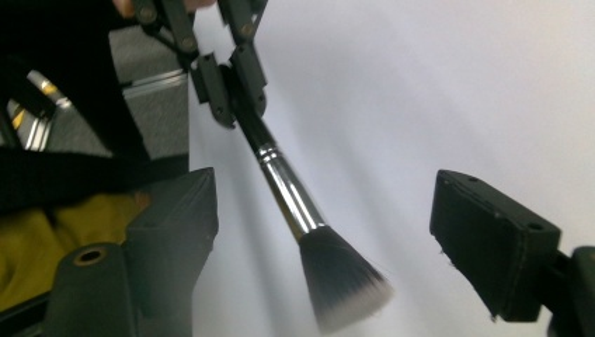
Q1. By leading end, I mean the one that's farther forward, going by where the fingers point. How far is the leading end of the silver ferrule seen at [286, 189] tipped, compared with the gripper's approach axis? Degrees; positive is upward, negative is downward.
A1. 29

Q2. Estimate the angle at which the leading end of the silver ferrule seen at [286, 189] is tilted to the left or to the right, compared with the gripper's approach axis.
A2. To the left by 28°

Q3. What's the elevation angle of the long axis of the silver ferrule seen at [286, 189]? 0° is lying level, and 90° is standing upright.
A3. 8°

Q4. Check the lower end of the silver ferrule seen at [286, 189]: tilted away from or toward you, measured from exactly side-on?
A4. Toward me

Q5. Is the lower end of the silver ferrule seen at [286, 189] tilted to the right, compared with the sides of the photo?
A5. Yes

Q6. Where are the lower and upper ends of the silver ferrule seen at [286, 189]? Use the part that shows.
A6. [311, 233] and [261, 146]

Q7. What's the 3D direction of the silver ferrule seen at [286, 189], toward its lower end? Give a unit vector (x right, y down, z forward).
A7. (0.43, 0.66, -0.62)

